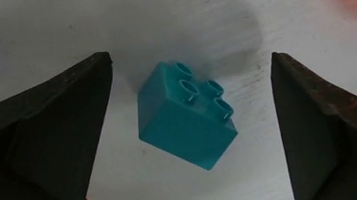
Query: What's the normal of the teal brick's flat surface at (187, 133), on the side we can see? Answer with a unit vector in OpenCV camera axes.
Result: x=0.11, y=0.49, z=-0.87
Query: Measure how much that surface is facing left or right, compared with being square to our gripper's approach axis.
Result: 12° right
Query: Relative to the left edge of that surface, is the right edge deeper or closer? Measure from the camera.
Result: deeper
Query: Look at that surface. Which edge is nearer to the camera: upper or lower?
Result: the upper edge
